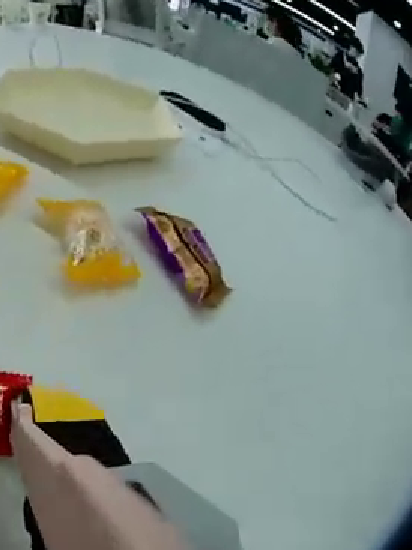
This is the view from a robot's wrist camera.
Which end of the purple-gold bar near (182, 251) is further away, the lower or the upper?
Upper.
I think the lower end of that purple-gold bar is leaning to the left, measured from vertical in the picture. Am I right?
No.
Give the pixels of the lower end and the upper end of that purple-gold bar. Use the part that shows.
(216, 301) and (145, 204)
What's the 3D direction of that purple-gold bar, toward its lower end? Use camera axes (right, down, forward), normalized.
x=0.60, y=0.79, z=-0.14
